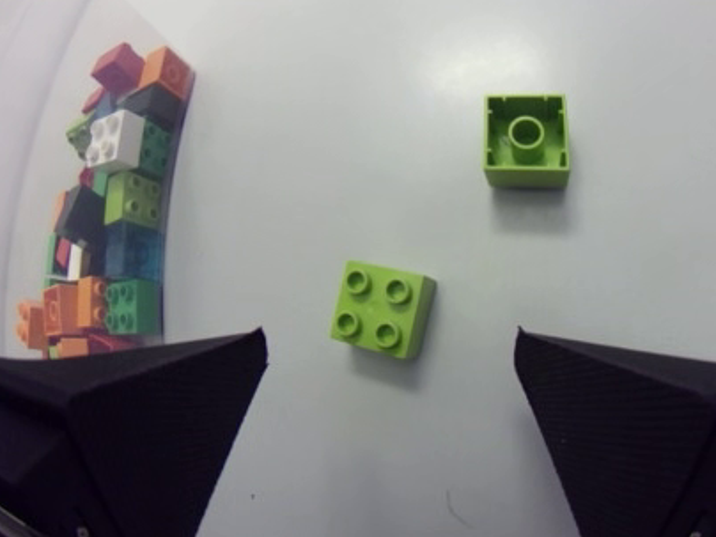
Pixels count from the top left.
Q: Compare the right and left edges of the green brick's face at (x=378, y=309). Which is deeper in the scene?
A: the left edge
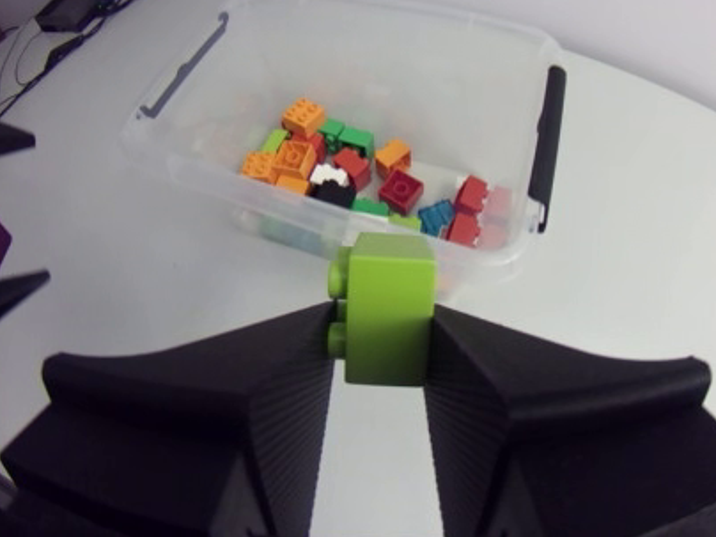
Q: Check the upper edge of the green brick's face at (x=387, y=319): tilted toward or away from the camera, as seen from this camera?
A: toward the camera
